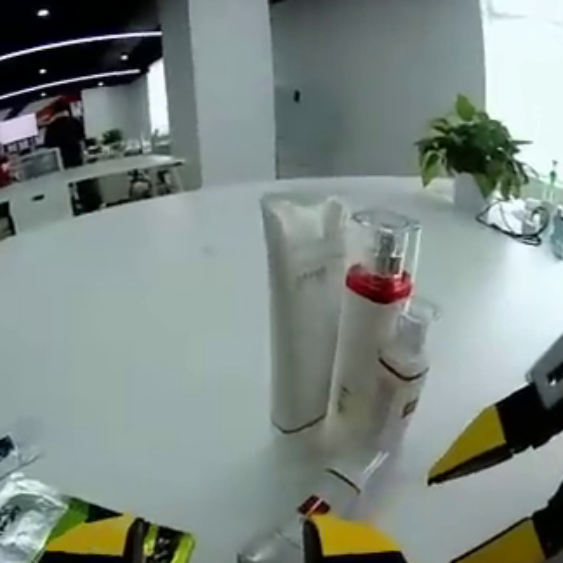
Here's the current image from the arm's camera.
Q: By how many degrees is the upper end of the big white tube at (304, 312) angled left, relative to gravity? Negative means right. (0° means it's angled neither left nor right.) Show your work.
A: Ends: upper (306, 193); lower (296, 431)
Axis, lower to upper (right, down, forward): (0.00, -0.93, -0.38)
Up: (0.02, -0.91, -0.42)
Result: 1
